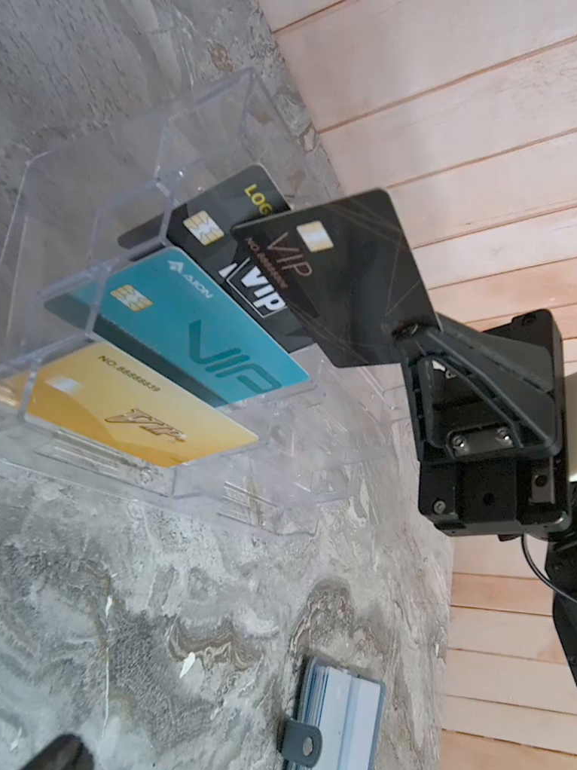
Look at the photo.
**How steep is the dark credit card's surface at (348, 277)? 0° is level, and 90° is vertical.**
89°.

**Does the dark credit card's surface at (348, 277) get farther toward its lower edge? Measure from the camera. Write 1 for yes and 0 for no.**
1

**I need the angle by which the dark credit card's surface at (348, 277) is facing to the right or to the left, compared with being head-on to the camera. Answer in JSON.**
{"direction": "left", "degrees": 11}

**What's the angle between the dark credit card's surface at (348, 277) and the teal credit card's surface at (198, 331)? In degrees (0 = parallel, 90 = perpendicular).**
12°.

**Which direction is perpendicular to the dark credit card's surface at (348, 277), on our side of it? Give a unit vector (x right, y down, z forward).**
x=-0.17, y=0.87, z=-0.46

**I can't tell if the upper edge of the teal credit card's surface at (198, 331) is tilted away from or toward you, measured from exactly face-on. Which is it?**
Toward.

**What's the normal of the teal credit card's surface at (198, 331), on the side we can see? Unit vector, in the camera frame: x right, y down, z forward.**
x=0.04, y=0.88, z=-0.47

